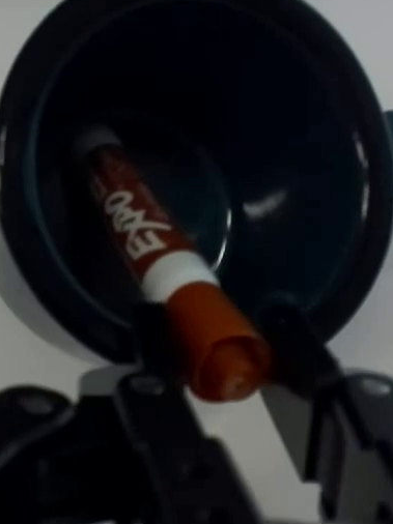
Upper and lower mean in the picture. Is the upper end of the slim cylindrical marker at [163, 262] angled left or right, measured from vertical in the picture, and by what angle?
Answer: 31° left
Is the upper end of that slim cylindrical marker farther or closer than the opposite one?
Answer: farther
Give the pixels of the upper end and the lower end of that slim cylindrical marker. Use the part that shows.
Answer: [83, 131] and [246, 397]
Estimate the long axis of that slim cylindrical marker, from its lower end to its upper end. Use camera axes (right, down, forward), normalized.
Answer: [-0.37, -0.56, 0.74]
